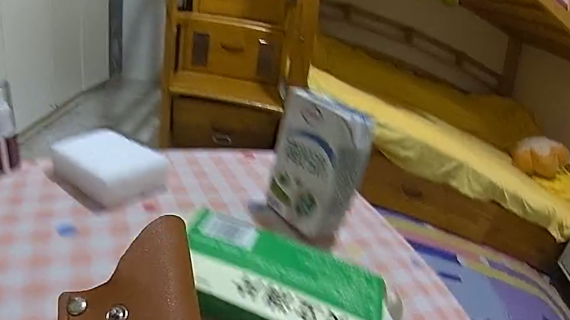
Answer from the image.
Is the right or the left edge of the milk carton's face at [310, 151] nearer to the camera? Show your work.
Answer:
Normal (right, down, forward): [-0.72, 0.11, -0.68]
Result: right
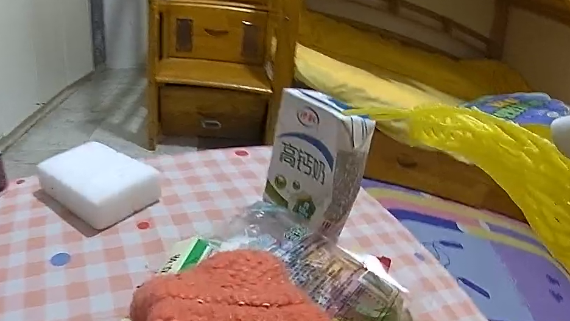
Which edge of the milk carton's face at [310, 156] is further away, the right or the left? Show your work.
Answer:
Normal (right, down, forward): [-0.70, 0.20, -0.68]
Result: left
